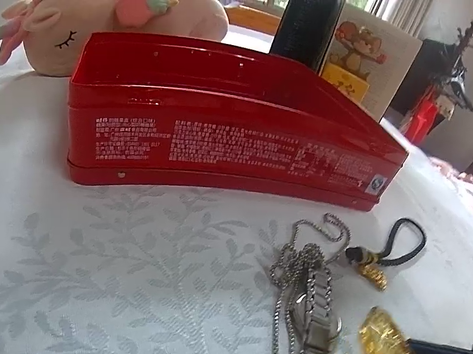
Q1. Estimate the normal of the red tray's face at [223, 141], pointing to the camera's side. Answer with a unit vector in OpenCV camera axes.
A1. x=0.27, y=0.56, z=-0.79

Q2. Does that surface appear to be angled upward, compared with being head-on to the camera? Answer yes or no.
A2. No

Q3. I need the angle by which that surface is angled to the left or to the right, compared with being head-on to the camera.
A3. Right by 16°

